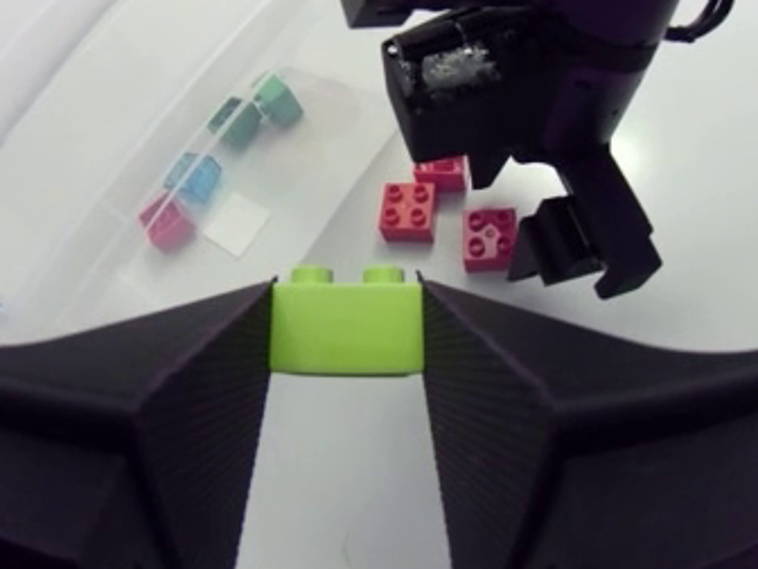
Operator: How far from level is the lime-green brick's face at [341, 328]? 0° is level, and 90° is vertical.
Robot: 27°
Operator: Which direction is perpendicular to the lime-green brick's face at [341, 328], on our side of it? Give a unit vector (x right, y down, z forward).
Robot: (0.05, 0.02, -1.00)
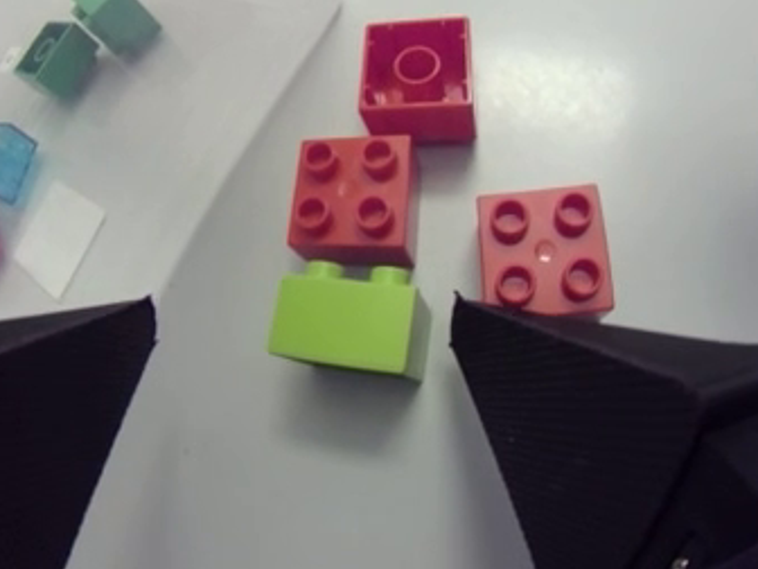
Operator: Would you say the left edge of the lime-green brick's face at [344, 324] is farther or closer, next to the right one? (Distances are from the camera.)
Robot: farther
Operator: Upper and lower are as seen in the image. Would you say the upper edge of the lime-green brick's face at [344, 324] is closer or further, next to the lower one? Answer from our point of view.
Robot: further
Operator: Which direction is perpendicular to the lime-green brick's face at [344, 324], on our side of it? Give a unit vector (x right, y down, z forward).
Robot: (-0.19, -0.26, -0.95)
